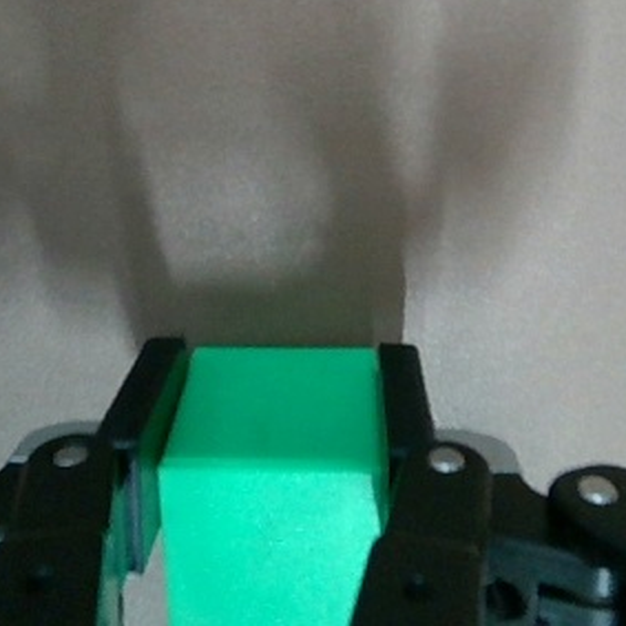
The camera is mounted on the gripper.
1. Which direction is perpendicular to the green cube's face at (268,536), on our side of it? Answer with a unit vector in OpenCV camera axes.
[-0.04, 0.41, -0.91]
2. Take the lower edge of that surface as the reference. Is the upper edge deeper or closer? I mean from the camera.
closer
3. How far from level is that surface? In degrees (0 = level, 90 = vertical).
8 deg
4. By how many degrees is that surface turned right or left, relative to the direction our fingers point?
1 deg left
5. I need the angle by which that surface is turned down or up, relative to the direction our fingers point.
5 deg down
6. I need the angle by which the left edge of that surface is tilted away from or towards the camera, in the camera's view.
6 deg away
